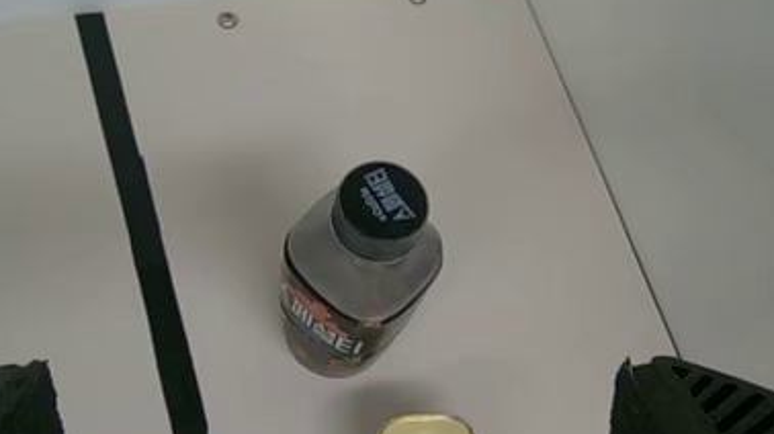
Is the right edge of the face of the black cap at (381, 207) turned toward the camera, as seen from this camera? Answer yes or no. no
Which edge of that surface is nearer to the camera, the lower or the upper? the lower edge
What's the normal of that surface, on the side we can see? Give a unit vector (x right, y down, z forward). [0.17, -0.46, -0.87]
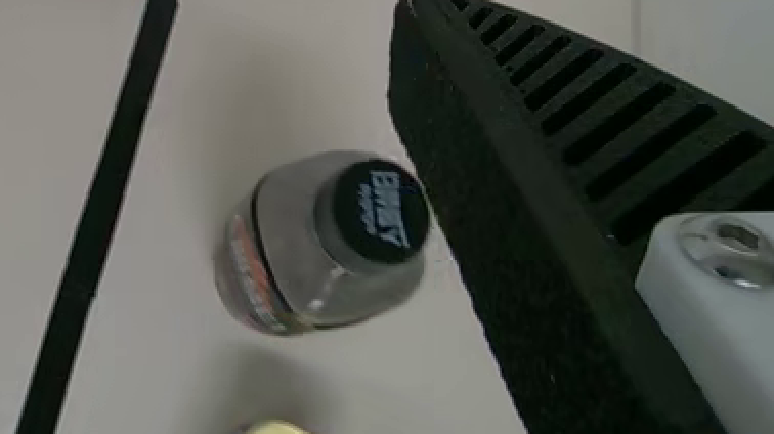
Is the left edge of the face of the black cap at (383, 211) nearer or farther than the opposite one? nearer
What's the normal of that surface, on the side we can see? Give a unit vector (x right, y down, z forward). [0.36, -0.20, -0.91]
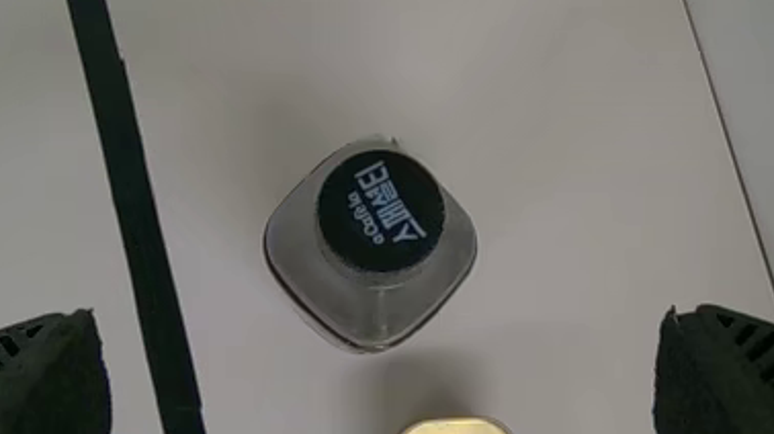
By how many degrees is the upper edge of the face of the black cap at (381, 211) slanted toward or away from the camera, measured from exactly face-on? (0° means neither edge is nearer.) 13 degrees away from the camera
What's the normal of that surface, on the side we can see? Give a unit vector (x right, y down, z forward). [0.07, -0.22, -0.97]
